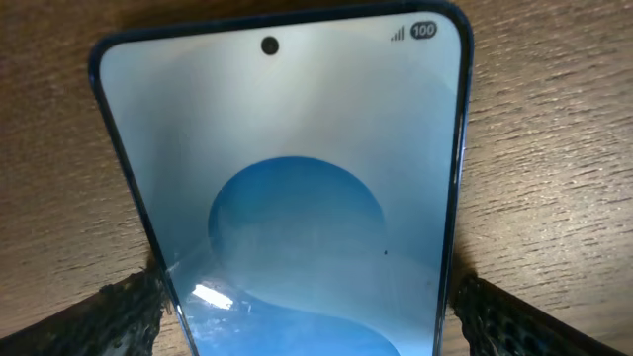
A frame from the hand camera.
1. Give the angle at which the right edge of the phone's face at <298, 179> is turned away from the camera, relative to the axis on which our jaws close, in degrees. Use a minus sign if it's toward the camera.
0
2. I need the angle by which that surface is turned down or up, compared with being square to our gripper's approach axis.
1 degree up
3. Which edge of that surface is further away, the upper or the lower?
Lower
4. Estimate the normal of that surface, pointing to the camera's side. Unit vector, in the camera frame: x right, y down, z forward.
[-0.01, 0.42, -0.91]
